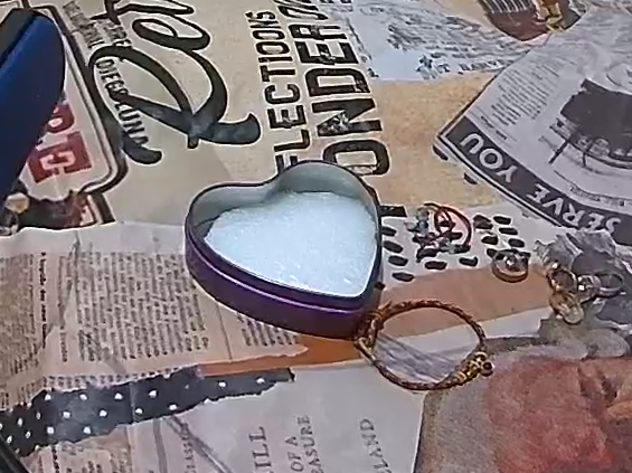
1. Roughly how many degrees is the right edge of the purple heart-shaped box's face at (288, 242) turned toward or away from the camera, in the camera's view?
toward the camera by 1°
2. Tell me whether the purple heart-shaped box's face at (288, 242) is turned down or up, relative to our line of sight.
up
